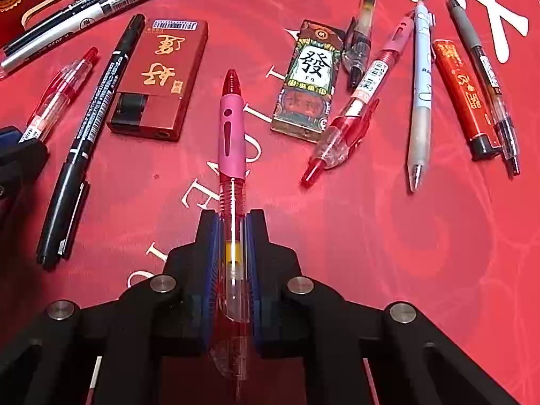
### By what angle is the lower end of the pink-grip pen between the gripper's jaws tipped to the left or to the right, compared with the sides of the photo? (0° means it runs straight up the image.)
0°

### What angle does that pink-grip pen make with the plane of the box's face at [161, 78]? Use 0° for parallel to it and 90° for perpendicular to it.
1°

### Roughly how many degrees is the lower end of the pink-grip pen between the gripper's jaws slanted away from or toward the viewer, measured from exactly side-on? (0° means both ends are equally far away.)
toward the viewer by 12°

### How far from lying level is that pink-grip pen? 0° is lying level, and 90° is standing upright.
1°

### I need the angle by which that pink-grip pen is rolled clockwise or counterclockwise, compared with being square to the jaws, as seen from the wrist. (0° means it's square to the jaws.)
0°

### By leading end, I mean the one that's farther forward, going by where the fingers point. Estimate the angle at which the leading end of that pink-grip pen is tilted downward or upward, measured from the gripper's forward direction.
upward by 49°

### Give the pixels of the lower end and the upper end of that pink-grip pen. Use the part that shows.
[233, 397] and [232, 69]

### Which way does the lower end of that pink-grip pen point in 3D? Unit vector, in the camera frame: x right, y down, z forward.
(0.04, 0.97, -0.25)

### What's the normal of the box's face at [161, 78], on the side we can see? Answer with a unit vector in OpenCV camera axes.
(0.08, -0.26, -0.96)

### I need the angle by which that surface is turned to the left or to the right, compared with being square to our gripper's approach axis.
to the left by 2°

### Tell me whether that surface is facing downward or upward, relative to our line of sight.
upward

